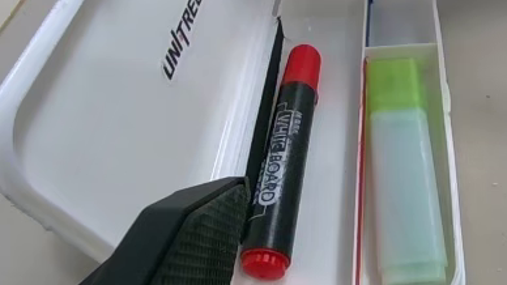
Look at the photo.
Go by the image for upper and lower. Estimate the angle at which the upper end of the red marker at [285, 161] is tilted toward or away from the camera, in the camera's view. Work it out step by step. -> Ends: upper [306, 44]; lower [263, 280]
Axis, lower to upper (right, down, forward): x=0.18, y=-0.78, z=0.60
Result: away by 38°
